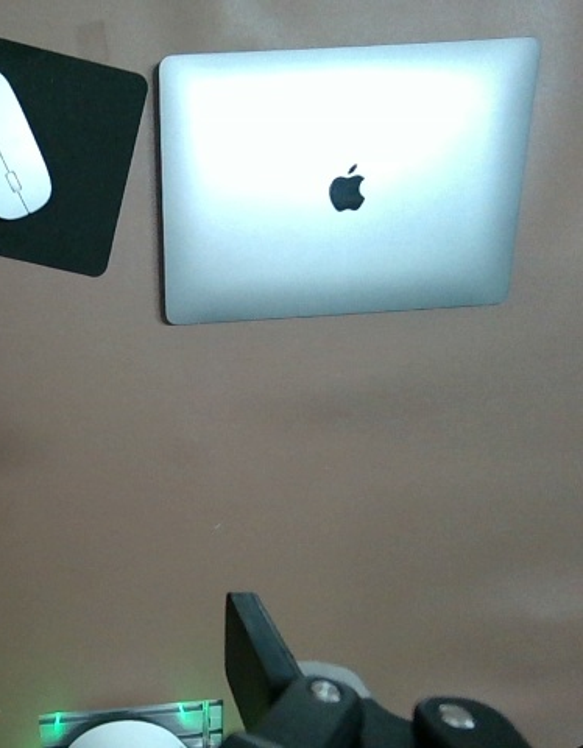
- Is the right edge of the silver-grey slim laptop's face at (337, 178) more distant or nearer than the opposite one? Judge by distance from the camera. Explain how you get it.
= Normal (right, down, forward): (0.35, 0.26, -0.90)
Result: More distant.
